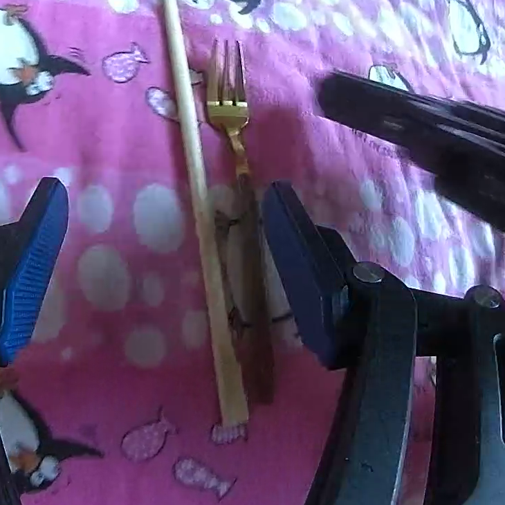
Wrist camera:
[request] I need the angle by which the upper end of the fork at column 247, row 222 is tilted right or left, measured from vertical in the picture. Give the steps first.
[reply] Ends: upper column 219, row 38; lower column 266, row 403
Result: 7 degrees left
